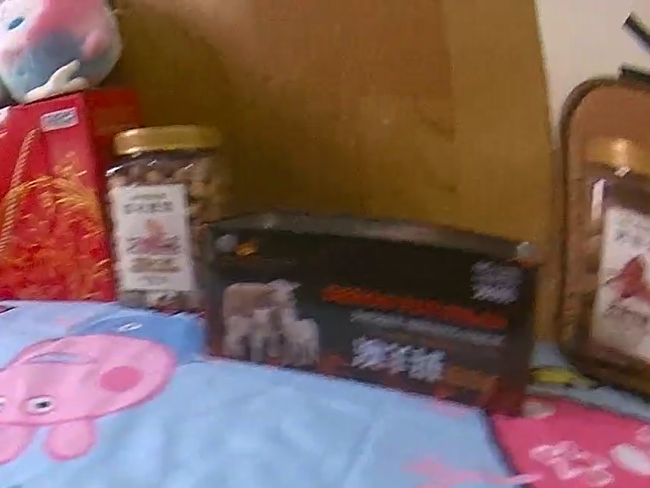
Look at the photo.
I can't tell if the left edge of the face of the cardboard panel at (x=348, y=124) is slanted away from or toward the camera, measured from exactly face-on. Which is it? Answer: away from the camera
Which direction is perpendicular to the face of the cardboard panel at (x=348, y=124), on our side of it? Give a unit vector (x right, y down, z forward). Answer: (-0.24, 0.20, -0.95)
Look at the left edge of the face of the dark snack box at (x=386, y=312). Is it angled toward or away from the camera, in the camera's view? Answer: away from the camera
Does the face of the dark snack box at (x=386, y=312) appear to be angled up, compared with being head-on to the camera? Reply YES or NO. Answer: NO
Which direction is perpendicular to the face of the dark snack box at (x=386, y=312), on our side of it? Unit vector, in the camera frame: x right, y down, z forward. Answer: (-0.27, 0.12, -0.95)
